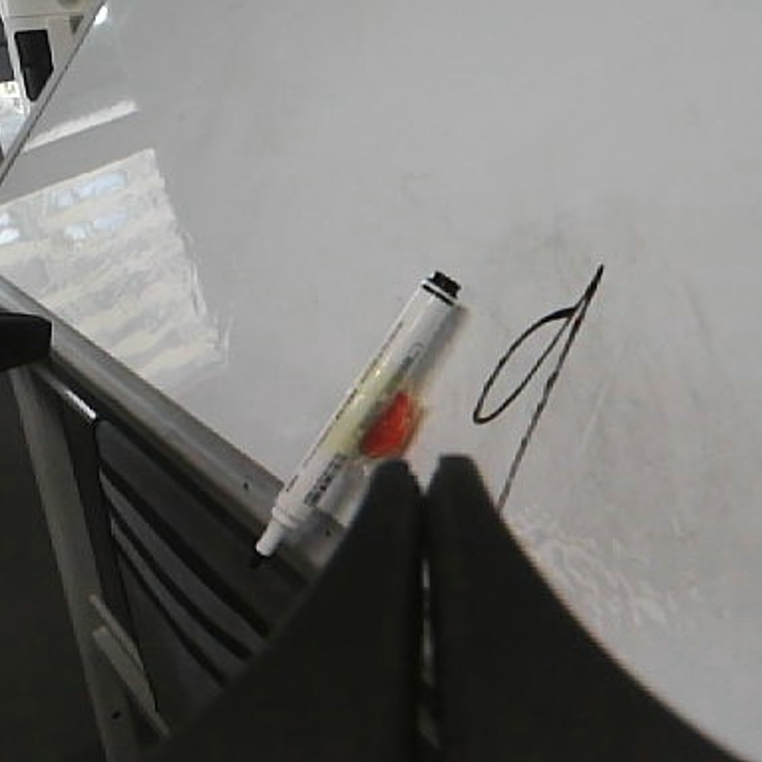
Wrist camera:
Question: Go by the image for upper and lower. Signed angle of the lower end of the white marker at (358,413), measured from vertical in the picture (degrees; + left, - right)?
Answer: 35

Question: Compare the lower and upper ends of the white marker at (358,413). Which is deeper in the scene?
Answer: Lower

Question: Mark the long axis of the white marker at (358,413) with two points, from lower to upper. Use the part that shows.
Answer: (258,555) and (452,280)

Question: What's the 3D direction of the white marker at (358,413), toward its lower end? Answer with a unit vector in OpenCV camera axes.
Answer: [-0.57, 0.81, 0.14]

